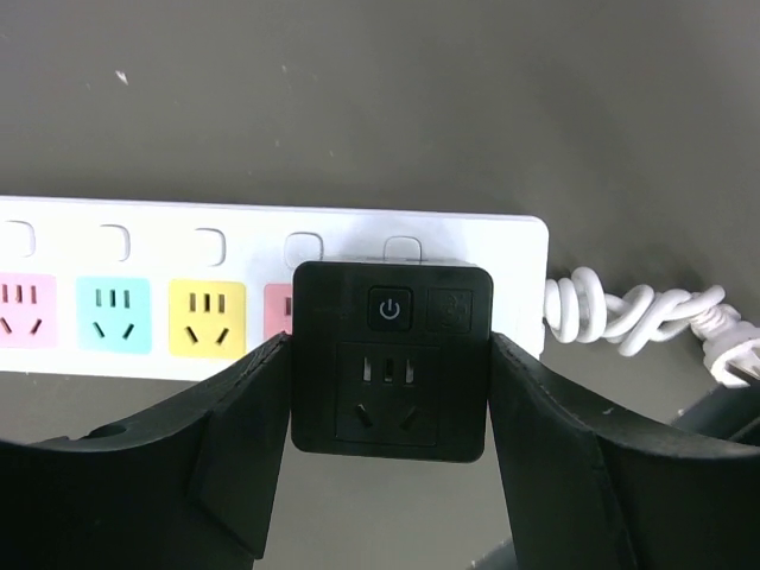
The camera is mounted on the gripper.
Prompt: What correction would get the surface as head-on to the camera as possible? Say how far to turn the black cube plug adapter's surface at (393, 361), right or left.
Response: turn it right by 1°

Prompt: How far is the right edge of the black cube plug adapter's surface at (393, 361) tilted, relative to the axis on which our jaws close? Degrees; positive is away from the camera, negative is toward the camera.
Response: -1

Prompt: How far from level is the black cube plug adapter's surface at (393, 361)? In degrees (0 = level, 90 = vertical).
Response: 2°

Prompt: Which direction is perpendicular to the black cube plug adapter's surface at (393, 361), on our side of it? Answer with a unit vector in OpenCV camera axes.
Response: (-0.05, 0.06, -1.00)

